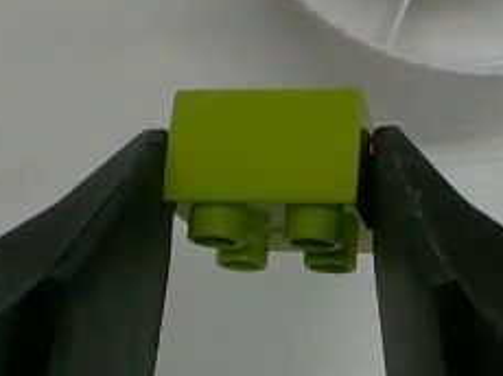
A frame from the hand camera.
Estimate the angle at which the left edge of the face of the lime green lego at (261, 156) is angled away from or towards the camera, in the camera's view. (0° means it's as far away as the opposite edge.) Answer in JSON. {"direction": "away", "degrees": 9}
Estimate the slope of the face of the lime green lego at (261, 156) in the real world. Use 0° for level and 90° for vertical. 21°
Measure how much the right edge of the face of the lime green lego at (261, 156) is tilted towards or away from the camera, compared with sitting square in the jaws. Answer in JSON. {"direction": "towards", "degrees": 5}
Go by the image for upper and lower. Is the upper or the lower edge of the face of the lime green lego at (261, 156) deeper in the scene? upper
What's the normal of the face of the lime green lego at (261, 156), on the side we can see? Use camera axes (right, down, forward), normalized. [-0.15, -0.24, -0.96]
